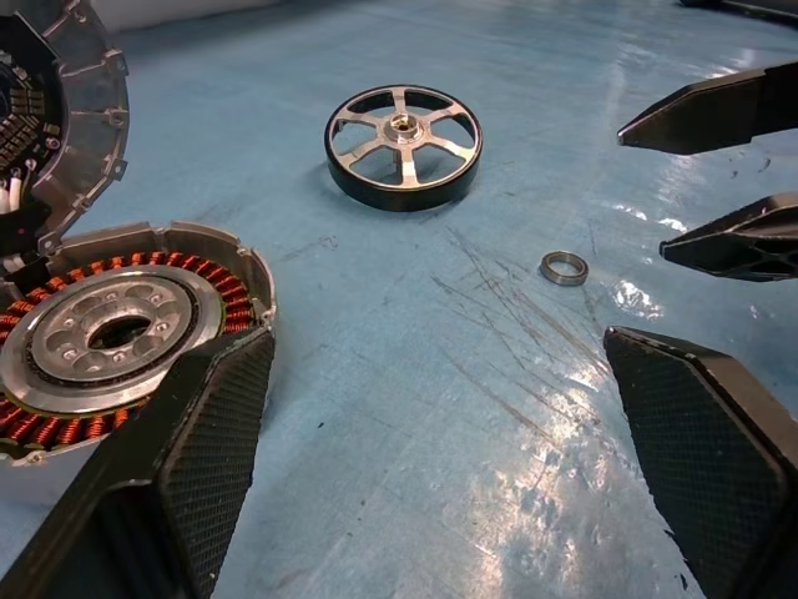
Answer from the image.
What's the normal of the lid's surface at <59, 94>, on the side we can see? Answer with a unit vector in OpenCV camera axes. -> [0.73, 0.52, -0.44]
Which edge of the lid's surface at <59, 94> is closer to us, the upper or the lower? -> Upper.
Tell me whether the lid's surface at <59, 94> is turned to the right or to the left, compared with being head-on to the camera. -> Right.
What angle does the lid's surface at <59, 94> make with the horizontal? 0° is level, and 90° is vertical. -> 86 degrees.
